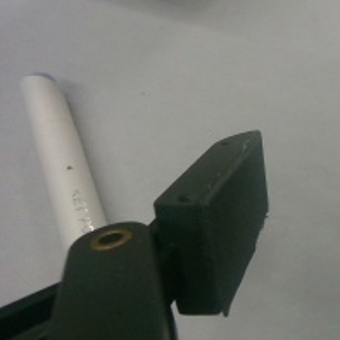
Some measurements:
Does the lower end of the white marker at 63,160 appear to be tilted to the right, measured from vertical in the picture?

Yes.

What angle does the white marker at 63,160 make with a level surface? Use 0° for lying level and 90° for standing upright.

3°.

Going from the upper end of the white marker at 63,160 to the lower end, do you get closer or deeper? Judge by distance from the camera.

Closer.

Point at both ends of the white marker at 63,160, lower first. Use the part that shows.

87,241 and 37,74

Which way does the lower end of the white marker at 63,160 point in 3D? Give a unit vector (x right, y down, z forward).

x=0.30, y=0.72, z=-0.63

